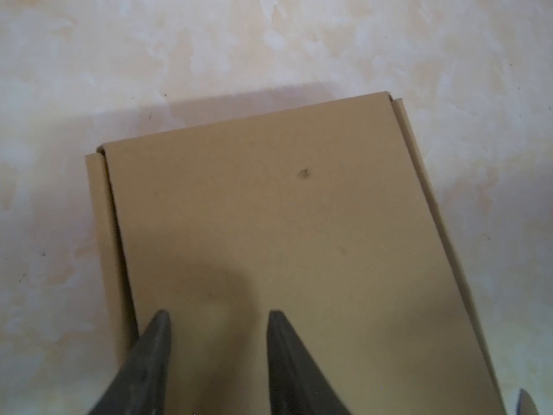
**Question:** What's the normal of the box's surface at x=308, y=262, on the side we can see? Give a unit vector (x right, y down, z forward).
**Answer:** (0.39, -0.09, -0.92)

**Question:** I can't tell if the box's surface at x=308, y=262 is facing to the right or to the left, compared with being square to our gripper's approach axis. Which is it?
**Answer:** Right

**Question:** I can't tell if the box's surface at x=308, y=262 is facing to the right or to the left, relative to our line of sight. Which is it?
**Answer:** Right

